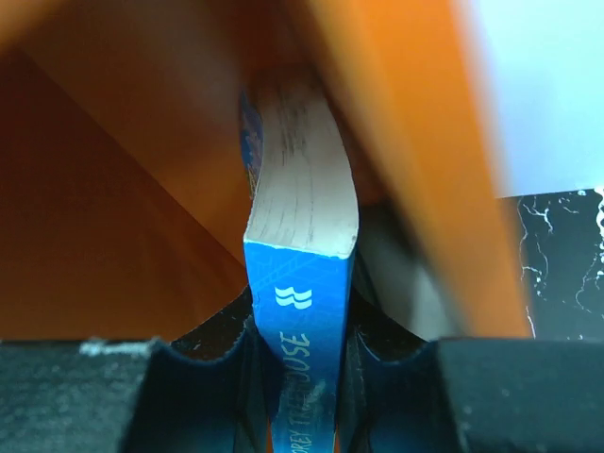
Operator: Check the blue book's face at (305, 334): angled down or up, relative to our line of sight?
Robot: down
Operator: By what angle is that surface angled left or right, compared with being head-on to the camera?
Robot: left by 5°
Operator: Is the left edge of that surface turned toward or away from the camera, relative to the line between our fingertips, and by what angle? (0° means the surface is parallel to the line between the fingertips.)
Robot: away by 4°
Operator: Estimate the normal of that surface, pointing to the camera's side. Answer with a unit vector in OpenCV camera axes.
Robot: [-0.07, 0.53, -0.84]
